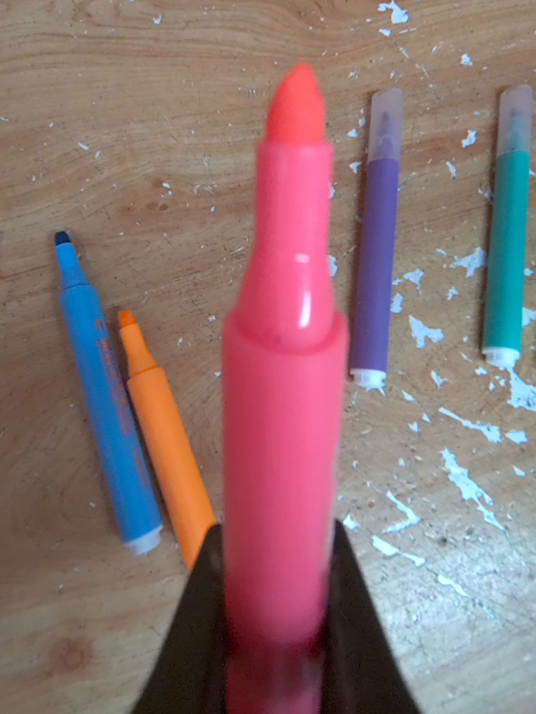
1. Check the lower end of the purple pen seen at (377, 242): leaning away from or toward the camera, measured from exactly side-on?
Toward.
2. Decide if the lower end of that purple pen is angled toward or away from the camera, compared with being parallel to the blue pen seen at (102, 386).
Toward.
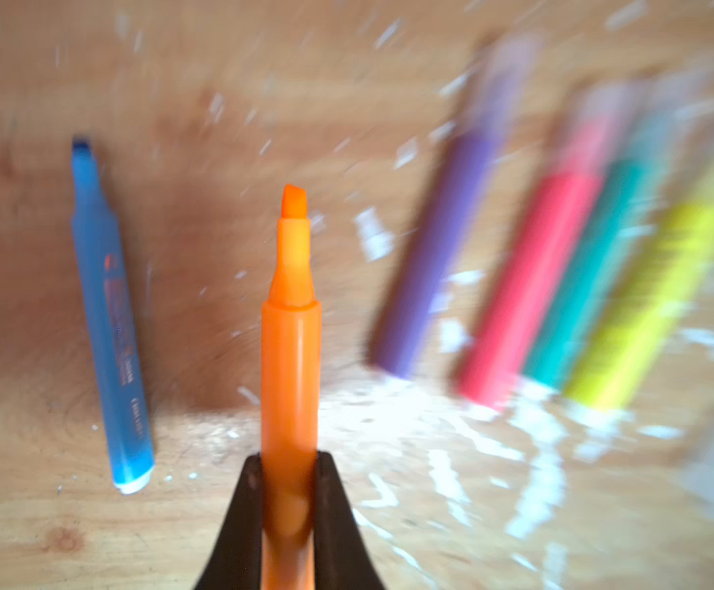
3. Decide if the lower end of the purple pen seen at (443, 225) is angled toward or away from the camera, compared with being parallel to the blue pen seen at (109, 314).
Toward.
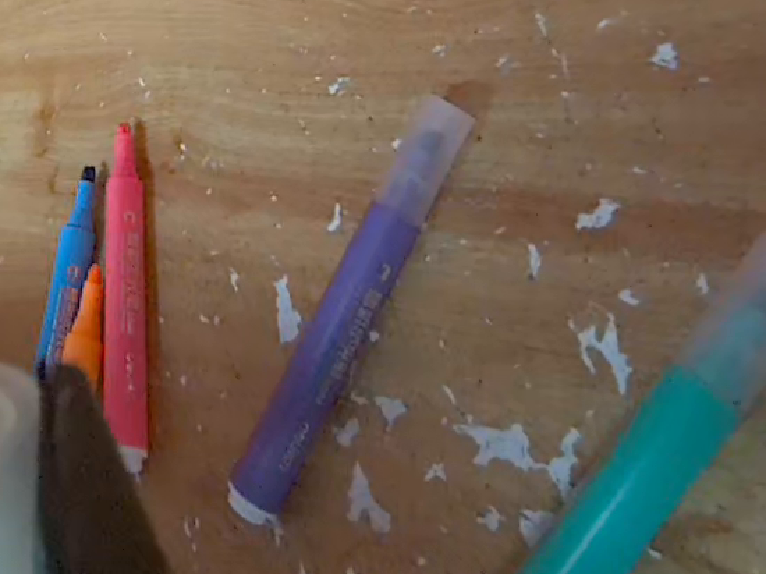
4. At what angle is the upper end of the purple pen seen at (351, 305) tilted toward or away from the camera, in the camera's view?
7 degrees toward.
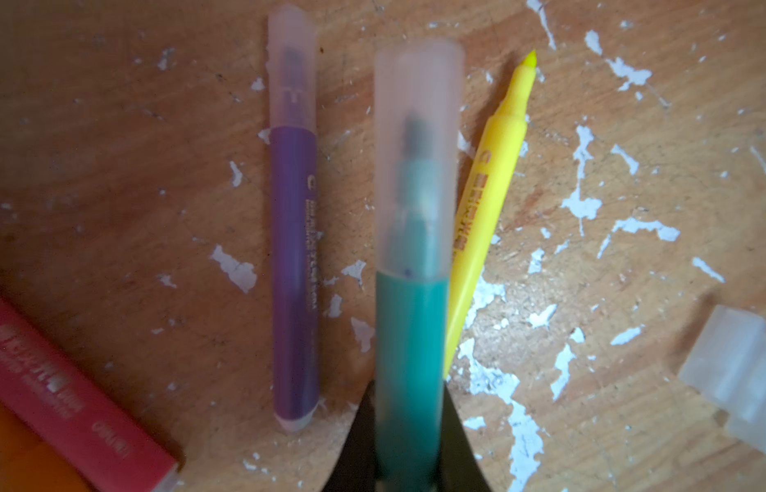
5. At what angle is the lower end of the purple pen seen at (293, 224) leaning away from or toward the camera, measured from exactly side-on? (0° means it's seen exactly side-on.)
1 degree away.
